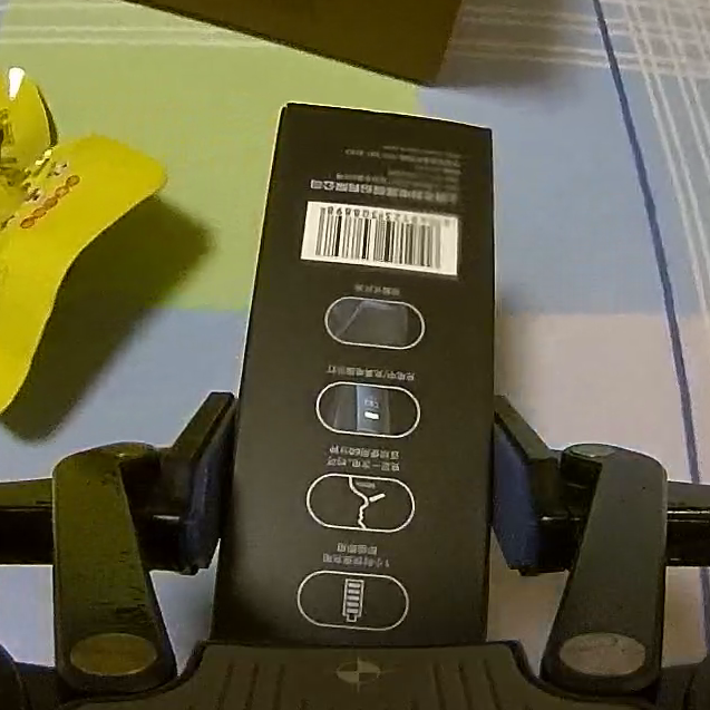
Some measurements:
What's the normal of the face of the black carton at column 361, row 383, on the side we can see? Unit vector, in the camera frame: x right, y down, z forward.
x=0.07, y=-0.30, z=-0.95
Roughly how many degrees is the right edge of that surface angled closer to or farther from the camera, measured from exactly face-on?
5° farther
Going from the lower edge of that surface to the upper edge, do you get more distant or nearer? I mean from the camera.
more distant
